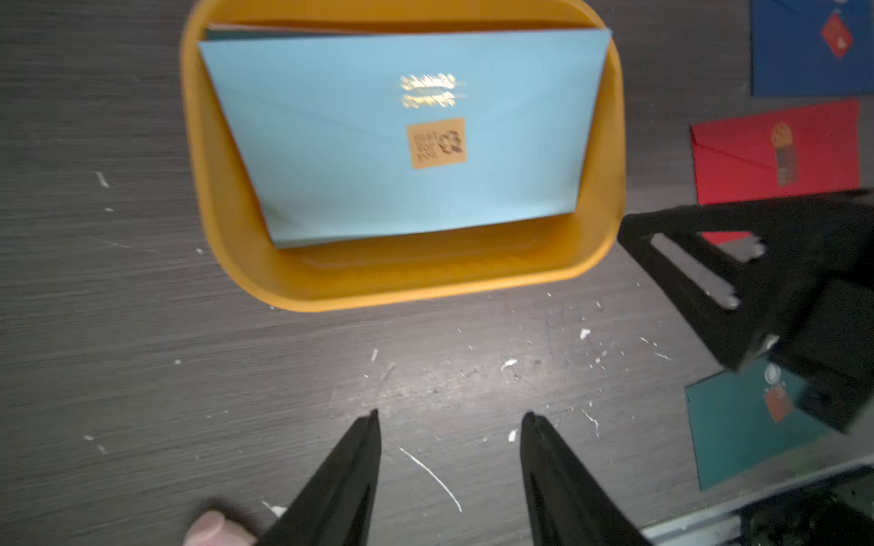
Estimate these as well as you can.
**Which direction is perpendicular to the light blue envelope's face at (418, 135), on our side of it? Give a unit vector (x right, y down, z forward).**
(0.18, 0.50, -0.85)

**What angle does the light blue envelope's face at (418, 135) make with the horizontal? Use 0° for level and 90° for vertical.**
25 deg

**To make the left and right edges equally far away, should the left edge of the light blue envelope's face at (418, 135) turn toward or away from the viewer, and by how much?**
turn it away from the viewer by 7 deg

